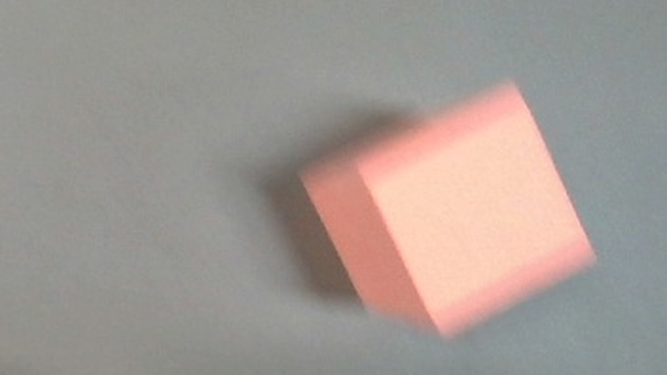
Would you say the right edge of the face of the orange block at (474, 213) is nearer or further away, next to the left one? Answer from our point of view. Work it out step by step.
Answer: Normal (right, down, forward): [0.34, -0.05, -0.94]
Result: Further away.
